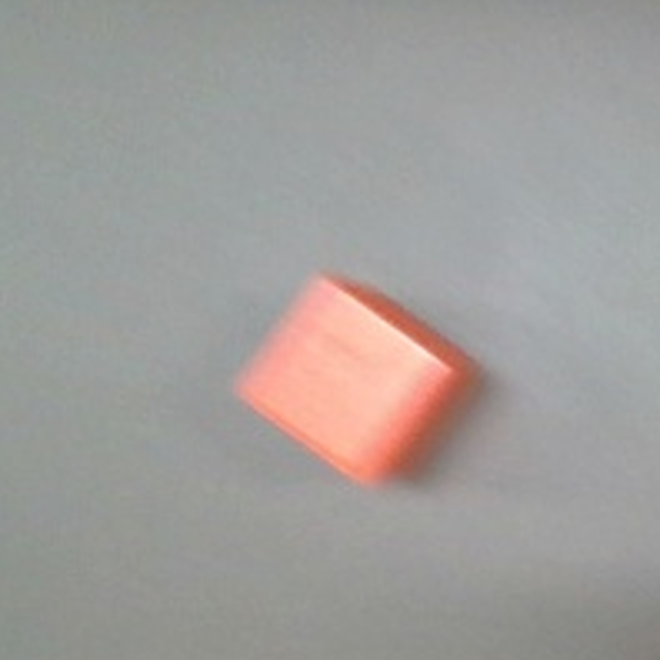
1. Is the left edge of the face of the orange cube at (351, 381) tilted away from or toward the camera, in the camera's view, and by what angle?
Away by 16 degrees.
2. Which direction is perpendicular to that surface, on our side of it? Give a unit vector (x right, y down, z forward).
x=-0.30, y=-0.04, z=-0.95
